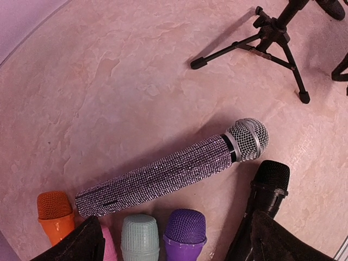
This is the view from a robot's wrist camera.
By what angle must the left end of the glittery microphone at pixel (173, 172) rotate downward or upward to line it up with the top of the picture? turn it upward by 24°
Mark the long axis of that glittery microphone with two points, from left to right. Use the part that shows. (78, 210) and (265, 127)
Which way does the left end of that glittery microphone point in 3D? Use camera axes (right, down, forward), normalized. (-0.91, 0.40, -0.06)
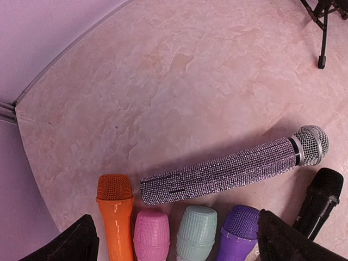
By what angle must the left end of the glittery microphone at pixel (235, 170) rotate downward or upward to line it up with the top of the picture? turn it upward by 17°
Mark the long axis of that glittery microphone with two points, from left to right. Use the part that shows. (141, 194) and (327, 137)
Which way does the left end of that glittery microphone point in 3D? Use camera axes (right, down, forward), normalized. (-0.95, 0.28, 0.15)
